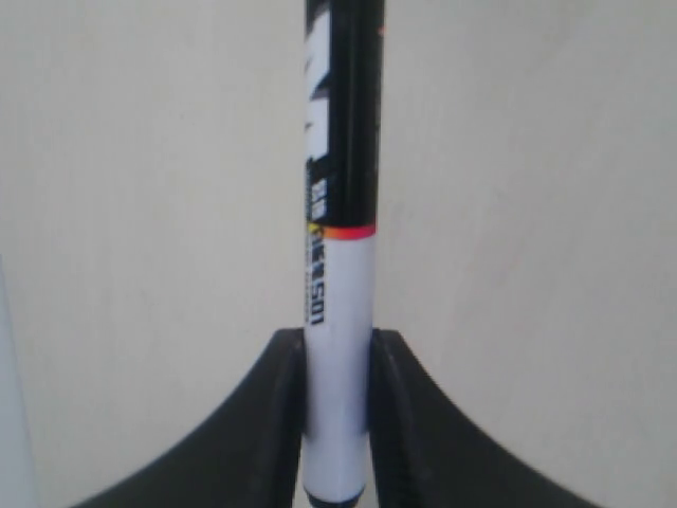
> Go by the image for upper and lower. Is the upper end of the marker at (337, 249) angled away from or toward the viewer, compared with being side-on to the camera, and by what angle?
19° toward
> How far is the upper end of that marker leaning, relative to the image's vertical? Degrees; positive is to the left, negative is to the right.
-1
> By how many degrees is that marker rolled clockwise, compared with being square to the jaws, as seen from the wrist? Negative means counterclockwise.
1
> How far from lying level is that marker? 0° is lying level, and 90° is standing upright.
5°
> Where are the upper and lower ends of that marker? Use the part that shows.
(342, 0) and (333, 507)
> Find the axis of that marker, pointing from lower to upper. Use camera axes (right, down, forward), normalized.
x=0.02, y=-0.96, z=-0.28
